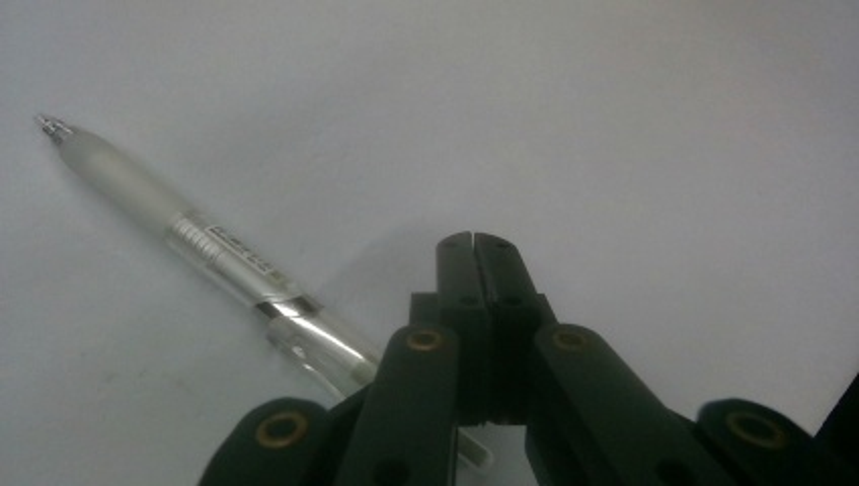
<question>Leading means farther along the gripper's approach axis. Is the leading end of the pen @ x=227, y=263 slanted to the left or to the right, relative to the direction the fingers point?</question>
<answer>To the left.</answer>
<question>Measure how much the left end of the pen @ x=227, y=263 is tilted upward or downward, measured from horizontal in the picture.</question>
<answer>39° upward.</answer>
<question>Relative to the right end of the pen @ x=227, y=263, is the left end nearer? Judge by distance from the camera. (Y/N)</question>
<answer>N</answer>
